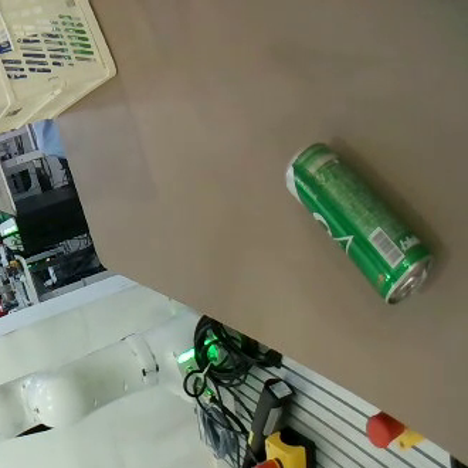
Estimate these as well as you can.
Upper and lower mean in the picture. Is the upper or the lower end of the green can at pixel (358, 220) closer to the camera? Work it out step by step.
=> Ends: upper (296, 155); lower (415, 290)
Axis, lower to upper (right, down, forward): (-0.55, -0.67, 0.50)
Result: lower
